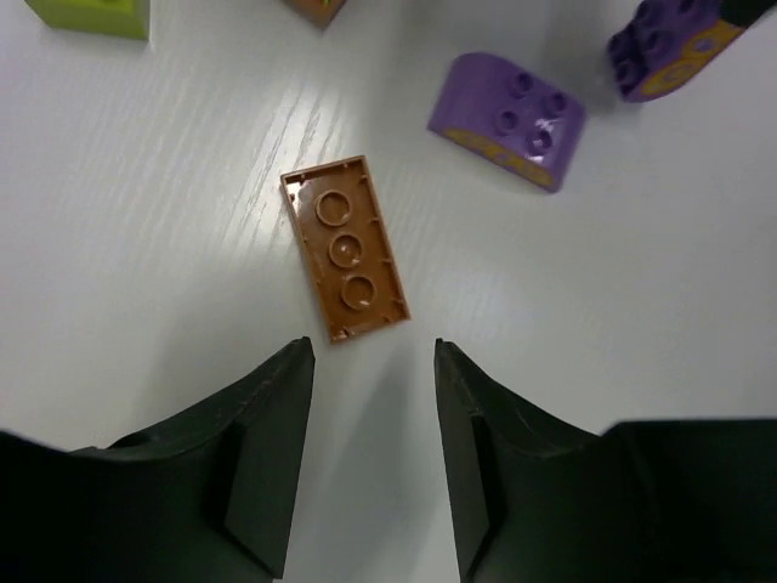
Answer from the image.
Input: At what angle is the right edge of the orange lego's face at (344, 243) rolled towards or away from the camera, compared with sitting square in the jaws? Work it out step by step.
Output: Normal (right, down, forward): (0.18, 0.06, -0.98)
Line between the fingertips: (1.00, -0.01, -0.01)
Result: away by 11°
